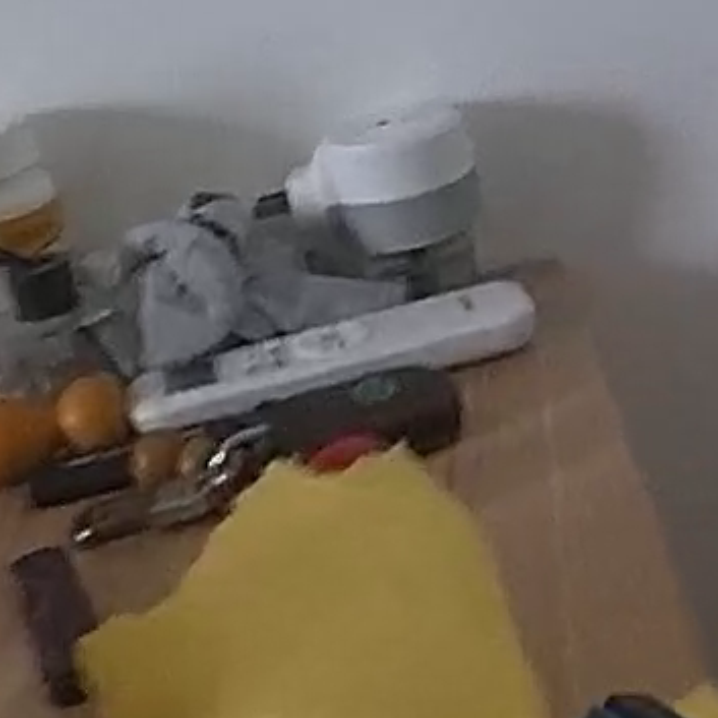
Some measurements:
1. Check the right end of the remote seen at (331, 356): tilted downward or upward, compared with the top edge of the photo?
Up.
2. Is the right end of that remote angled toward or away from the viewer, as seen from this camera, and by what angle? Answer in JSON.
{"direction": "away", "degrees": 4}
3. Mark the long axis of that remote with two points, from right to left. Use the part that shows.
(533, 303) and (129, 408)
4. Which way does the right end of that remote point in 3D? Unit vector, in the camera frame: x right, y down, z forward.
(0.96, -0.25, 0.09)
